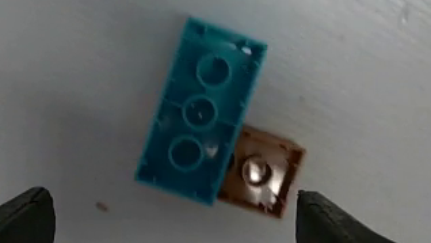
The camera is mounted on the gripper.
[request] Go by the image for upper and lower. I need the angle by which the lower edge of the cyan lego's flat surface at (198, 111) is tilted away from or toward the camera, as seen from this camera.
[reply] away by 2 degrees
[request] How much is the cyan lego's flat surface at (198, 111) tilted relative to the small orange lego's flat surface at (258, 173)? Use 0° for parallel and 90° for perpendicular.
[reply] 7 degrees
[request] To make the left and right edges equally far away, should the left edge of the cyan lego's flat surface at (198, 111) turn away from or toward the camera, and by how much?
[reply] turn it away from the camera by 3 degrees
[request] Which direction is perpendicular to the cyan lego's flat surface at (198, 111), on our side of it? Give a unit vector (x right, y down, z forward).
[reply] x=0.08, y=0.06, z=-1.00
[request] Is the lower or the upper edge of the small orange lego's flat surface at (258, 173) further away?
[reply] lower
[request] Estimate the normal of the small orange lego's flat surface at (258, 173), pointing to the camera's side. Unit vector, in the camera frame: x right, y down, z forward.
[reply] x=0.06, y=0.17, z=-0.98
